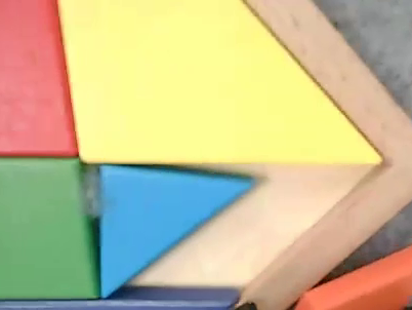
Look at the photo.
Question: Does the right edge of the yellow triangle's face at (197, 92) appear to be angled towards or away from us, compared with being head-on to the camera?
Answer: towards us

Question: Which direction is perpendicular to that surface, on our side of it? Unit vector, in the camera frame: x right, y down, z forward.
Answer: (-0.13, 0.17, -0.98)

